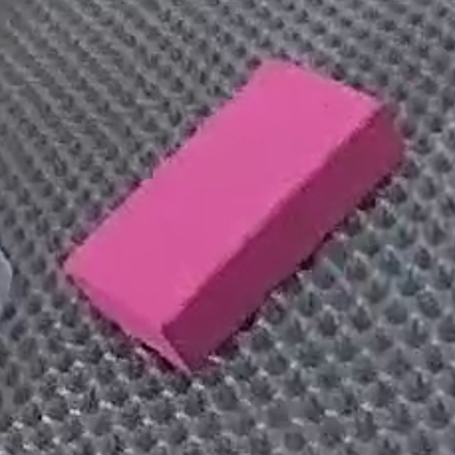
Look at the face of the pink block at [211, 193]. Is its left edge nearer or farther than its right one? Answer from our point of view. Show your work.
Normal (right, down, forward): x=-0.35, y=-0.59, z=-0.72
Result: farther
